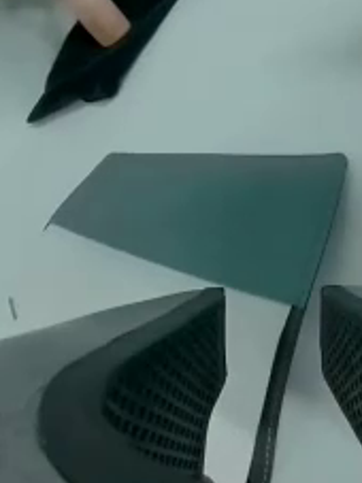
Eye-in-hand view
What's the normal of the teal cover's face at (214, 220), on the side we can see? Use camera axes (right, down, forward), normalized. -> [-0.61, -0.35, -0.71]
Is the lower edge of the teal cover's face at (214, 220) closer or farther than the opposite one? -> Closer.
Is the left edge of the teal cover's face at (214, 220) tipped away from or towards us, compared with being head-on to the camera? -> Away.
